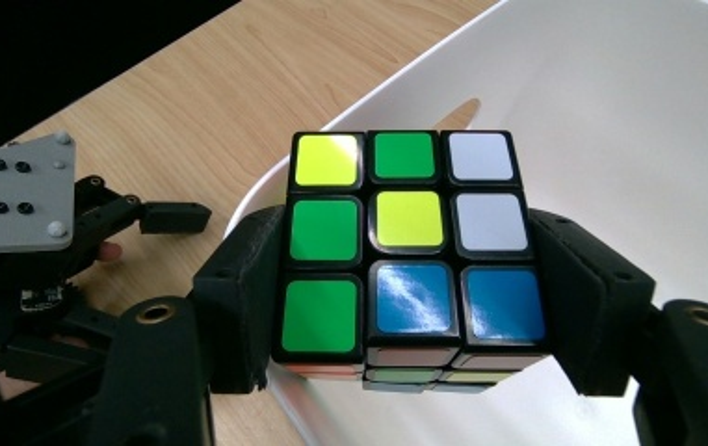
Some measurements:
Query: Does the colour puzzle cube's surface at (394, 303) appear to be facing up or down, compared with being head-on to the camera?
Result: up
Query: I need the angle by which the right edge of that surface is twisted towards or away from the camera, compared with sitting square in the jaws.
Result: 1° towards the camera
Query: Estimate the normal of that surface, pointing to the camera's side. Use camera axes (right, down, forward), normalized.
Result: [-0.05, -0.45, -0.89]
